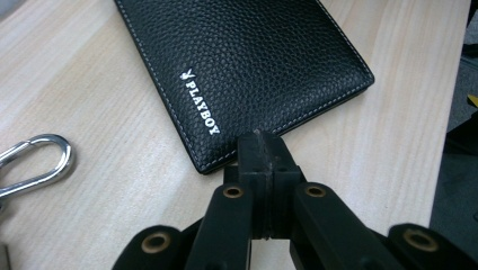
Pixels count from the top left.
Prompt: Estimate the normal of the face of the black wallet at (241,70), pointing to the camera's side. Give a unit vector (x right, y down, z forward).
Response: [0.09, -0.28, -0.96]

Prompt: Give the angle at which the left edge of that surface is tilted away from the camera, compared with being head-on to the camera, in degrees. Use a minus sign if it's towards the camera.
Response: -7

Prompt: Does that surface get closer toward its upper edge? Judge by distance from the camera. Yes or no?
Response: No.

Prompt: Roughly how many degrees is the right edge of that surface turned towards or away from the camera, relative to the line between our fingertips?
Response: Away by 5°.

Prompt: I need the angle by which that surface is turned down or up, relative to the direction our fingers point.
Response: Up by 34°.

